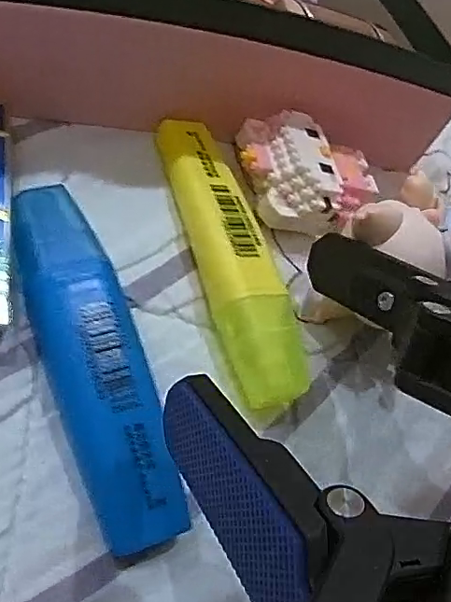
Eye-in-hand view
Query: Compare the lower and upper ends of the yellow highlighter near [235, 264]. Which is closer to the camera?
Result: Lower.
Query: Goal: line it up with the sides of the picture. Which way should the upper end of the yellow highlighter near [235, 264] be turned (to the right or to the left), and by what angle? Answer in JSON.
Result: {"turn": "right", "degrees": 20}
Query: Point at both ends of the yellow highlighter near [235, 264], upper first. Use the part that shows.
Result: [173, 114] and [282, 419]
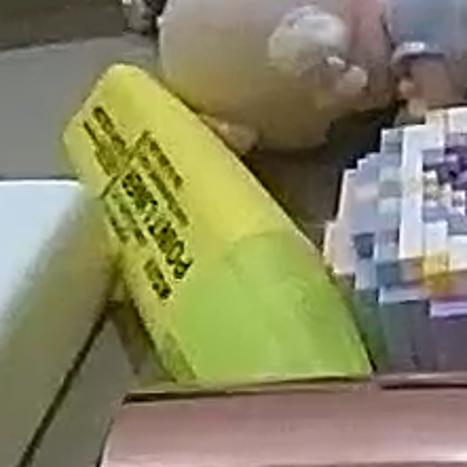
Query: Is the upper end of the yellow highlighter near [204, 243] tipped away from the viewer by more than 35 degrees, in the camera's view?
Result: Yes.
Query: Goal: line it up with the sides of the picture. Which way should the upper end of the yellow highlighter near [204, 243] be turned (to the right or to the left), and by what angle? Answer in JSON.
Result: {"turn": "right", "degrees": 34}
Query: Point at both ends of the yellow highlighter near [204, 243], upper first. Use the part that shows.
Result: [90, 81] and [315, 409]
